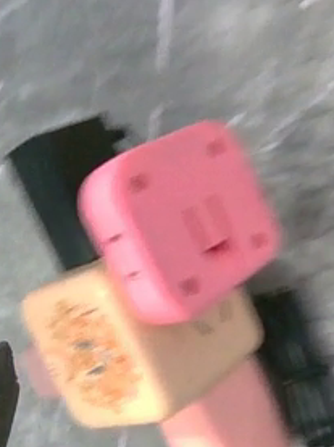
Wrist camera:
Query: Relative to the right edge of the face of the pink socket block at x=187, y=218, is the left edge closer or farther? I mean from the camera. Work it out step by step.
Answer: Normal (right, down, forward): [0.62, -0.27, -0.73]
Result: closer
